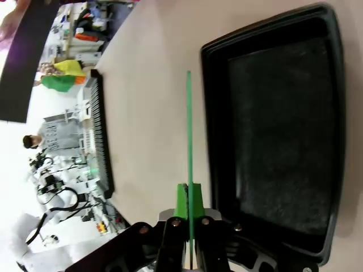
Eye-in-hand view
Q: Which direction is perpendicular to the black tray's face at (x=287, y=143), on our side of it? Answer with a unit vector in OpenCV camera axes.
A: [-0.84, 0.10, -0.53]
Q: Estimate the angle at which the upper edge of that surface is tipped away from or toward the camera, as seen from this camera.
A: Toward the camera by 8°.
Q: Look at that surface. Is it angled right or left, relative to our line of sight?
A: Left.
